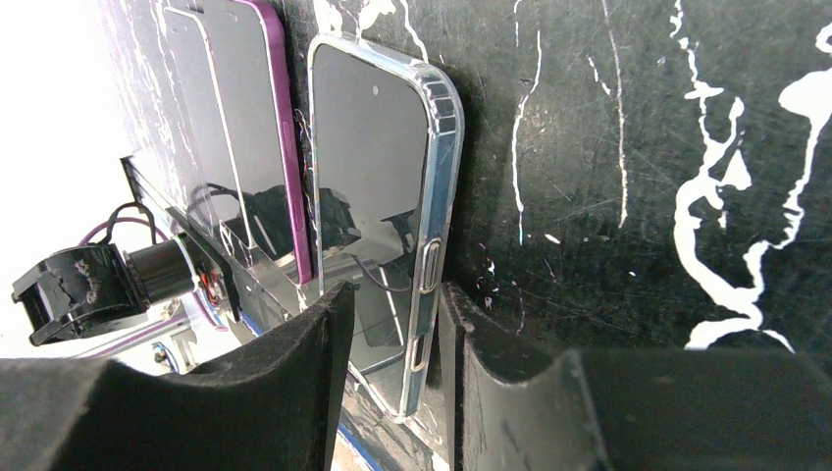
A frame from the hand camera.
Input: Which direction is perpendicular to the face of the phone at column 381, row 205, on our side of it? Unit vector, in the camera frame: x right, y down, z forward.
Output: [-0.78, 0.30, -0.55]
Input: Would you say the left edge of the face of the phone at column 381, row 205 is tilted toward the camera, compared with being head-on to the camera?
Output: no
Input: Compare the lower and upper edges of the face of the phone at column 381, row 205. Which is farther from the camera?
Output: the lower edge
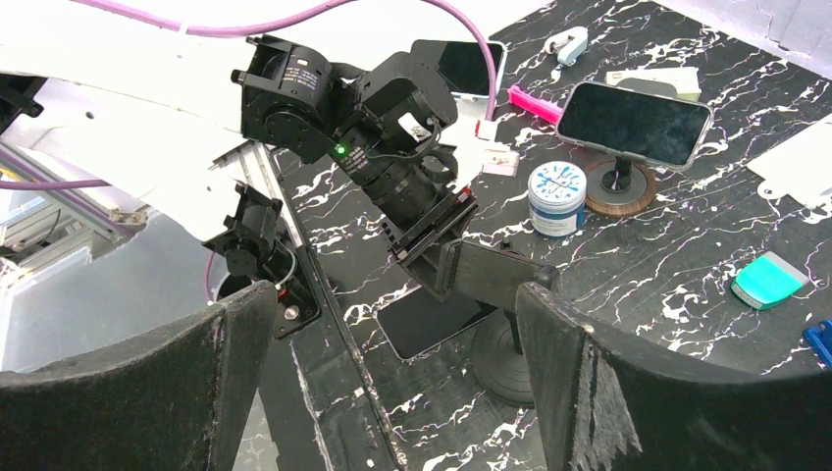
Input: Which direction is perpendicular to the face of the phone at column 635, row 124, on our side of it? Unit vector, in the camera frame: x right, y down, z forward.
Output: [-0.46, -0.21, -0.86]
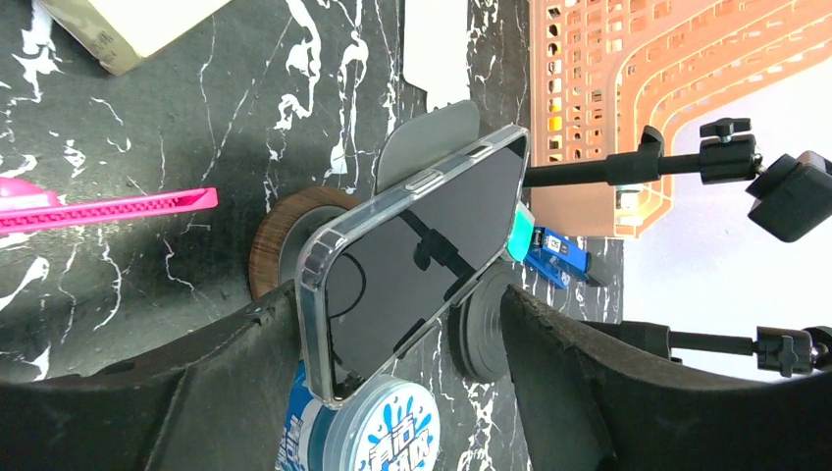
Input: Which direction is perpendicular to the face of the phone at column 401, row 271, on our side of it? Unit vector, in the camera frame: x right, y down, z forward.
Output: [0.82, 0.35, -0.46]
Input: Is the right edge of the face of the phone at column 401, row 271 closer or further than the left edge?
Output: further
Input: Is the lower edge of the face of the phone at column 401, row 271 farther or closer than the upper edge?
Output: farther
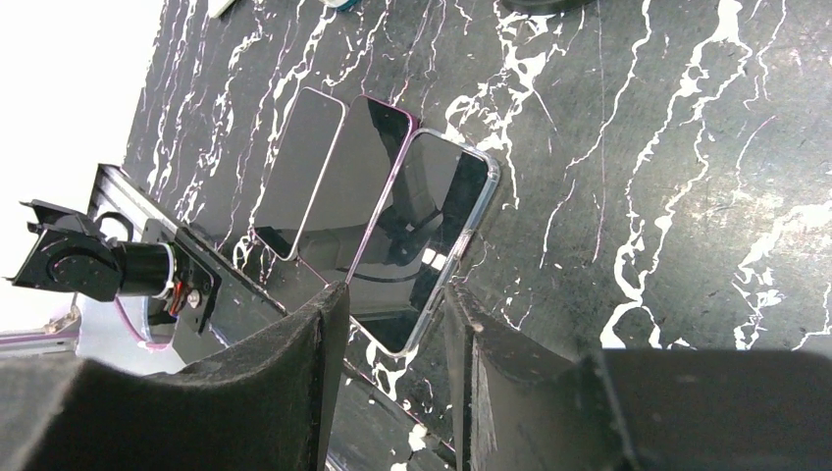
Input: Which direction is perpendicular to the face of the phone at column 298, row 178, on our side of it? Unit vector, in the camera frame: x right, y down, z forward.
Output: [-0.62, -0.07, -0.78]
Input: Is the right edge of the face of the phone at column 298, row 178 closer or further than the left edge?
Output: closer
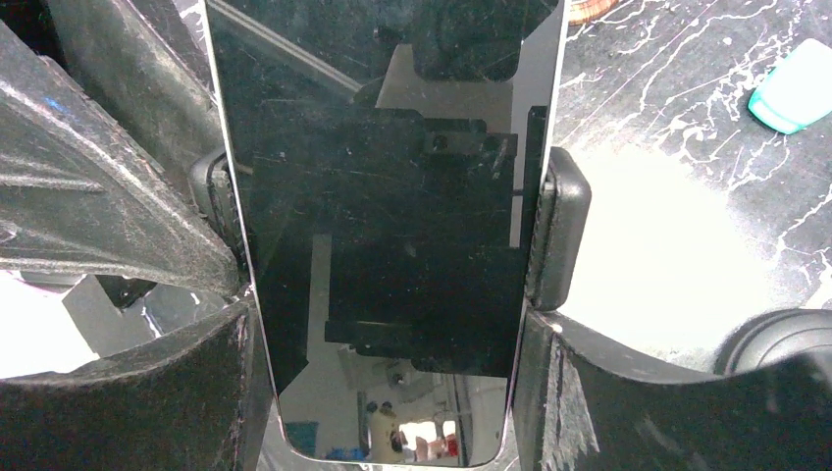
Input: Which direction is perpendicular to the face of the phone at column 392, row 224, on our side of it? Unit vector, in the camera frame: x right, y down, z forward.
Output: [-0.08, 0.41, -0.91]
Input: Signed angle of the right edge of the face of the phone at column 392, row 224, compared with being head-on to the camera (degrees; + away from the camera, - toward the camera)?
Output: -8
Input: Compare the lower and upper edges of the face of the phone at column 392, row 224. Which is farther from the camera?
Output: the lower edge
